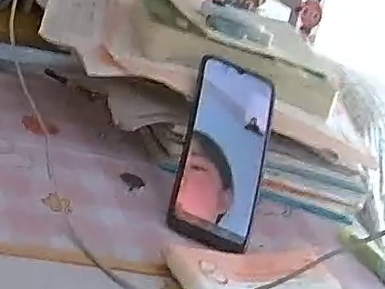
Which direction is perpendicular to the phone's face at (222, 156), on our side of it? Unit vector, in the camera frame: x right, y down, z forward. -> x=0.29, y=-0.40, z=-0.87
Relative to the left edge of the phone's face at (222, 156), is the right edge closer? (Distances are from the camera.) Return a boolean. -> False
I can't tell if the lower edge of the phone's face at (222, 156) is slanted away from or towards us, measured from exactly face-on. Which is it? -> Towards
